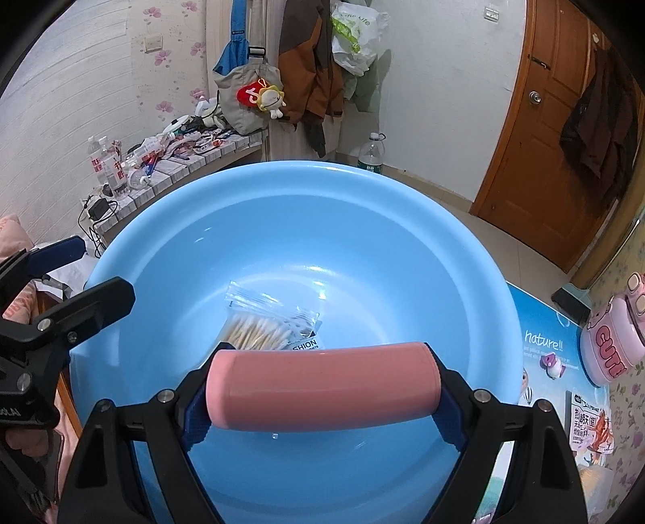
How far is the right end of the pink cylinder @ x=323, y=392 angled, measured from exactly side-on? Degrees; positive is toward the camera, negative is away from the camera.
-6
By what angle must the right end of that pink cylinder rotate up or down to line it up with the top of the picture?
Turn it 2 deg down.
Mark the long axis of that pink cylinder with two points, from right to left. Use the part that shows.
x=440, y=379 and x=206, y=388
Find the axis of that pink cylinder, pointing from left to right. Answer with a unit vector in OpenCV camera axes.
[1.00, 0.01, 0.09]
